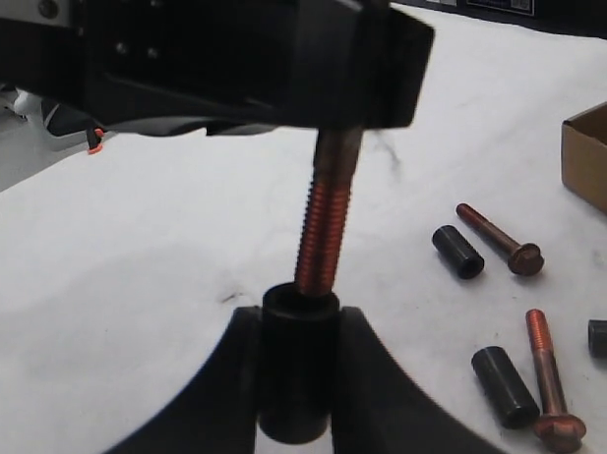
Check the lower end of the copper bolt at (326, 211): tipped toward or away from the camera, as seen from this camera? away
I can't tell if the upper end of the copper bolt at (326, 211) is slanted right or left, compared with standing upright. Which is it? right
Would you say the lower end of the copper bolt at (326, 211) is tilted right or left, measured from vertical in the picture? left
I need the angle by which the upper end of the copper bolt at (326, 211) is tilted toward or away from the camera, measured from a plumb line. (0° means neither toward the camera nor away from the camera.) 13° away
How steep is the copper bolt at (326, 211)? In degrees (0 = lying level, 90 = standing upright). 62°
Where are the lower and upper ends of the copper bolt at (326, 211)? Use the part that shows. (311, 296) and (342, 125)
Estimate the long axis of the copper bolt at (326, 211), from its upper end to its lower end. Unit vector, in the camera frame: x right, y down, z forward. (-0.15, 0.89, 0.42)
